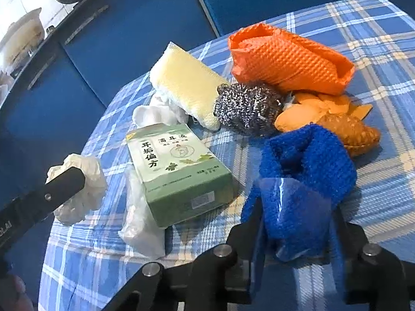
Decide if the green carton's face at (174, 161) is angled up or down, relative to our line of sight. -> Up.
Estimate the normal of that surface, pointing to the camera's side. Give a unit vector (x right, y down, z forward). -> [-0.04, -0.84, -0.55]
